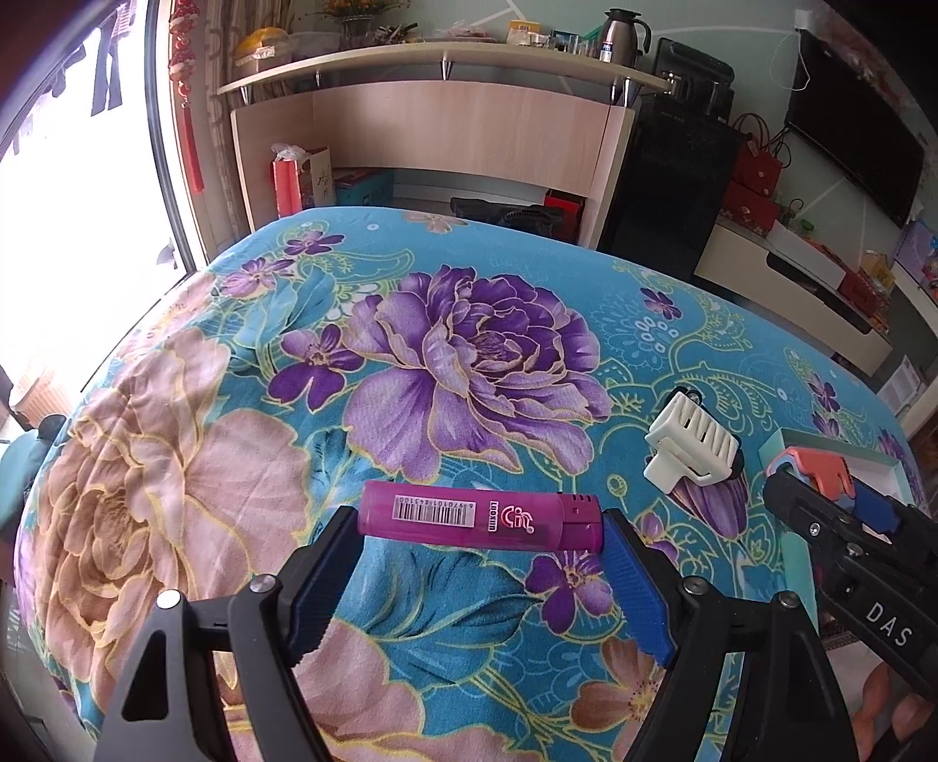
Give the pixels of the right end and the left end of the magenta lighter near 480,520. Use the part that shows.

603,525 and 359,507

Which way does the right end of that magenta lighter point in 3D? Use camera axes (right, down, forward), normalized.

x=1.00, y=0.09, z=-0.01

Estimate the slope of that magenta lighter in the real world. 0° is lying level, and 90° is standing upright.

2 deg.

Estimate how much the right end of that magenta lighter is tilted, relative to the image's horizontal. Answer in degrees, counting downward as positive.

4

